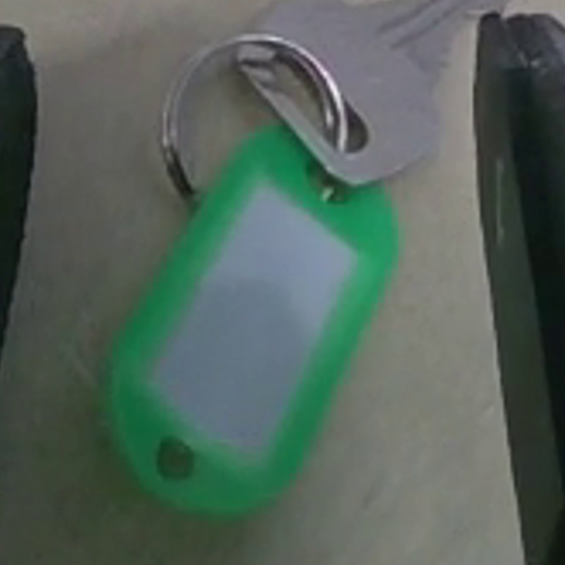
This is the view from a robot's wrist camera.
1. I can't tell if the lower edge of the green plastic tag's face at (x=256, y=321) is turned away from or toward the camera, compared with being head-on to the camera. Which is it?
Toward the camera
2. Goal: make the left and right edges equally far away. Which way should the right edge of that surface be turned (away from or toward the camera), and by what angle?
Turn it 35 degrees toward the camera
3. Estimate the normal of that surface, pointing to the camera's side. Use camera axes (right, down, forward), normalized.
x=0.54, y=-0.38, z=-0.75
